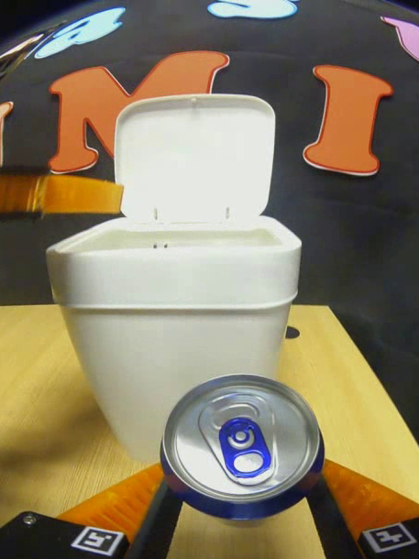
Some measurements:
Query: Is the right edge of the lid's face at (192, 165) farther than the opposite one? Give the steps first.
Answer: Normal (right, down, forward): [-0.08, 0.38, -0.92]
Result: no
